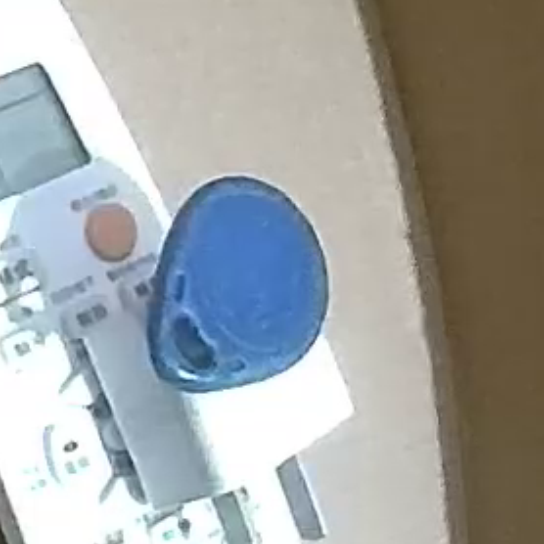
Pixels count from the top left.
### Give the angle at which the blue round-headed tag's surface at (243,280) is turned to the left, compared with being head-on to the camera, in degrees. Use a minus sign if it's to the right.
-31

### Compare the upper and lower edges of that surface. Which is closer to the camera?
Lower

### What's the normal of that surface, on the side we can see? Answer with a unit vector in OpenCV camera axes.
x=0.50, y=-0.32, z=-0.80

